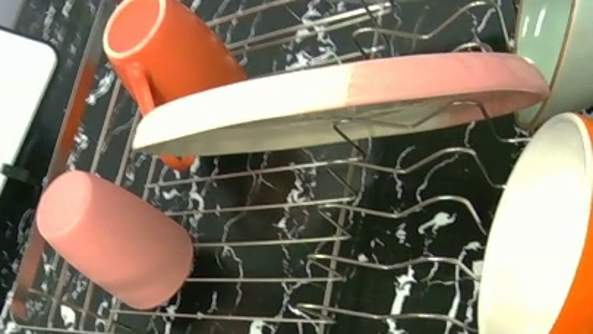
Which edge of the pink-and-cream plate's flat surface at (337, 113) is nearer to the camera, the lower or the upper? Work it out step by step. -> Normal (right, down, forward): [0.08, 1.00, -0.02]
Result: The upper edge
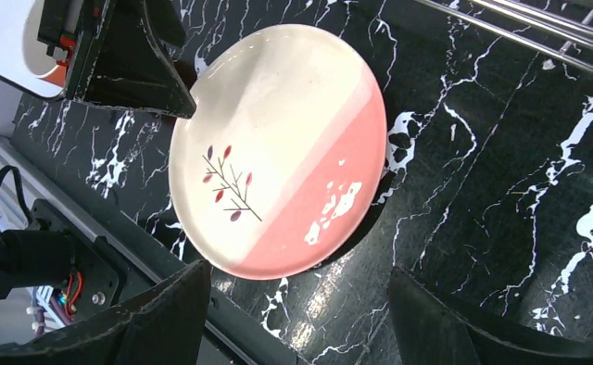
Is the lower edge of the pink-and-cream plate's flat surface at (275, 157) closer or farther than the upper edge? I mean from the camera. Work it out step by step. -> Normal (right, down, forward): [-0.48, -0.17, -0.86]
Result: Closer
